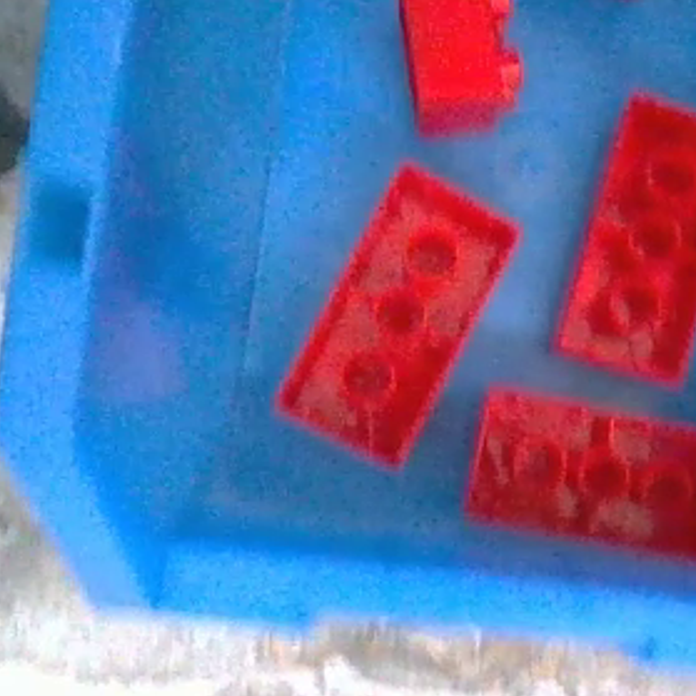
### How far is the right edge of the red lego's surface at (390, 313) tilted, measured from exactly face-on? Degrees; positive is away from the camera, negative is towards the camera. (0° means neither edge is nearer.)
-6

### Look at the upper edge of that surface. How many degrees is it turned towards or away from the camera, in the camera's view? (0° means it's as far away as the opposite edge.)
7 degrees away from the camera

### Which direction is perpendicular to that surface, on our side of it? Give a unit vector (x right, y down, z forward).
x=-0.15, y=-0.08, z=-0.99

